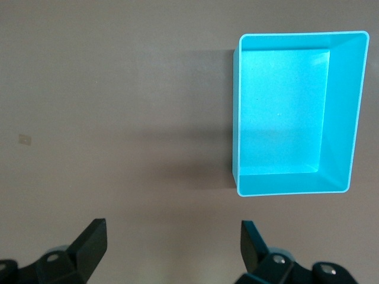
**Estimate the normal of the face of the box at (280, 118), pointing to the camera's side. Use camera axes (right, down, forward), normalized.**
(0.00, 0.21, -0.98)

